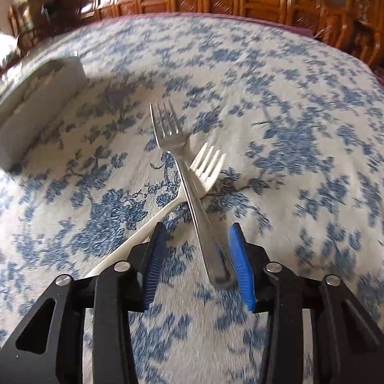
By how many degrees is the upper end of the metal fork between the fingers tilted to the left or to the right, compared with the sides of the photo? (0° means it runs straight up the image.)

left by 20 degrees

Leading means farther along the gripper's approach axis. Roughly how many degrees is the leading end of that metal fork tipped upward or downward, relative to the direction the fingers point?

up by 42 degrees

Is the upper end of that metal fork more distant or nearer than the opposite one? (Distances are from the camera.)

more distant

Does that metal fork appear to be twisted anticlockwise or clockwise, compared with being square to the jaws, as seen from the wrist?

anticlockwise

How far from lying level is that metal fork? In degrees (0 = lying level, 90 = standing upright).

1 degree

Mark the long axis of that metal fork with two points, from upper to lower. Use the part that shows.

(157, 100) and (226, 287)

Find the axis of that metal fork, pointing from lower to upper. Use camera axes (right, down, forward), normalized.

[-0.31, -0.83, 0.47]

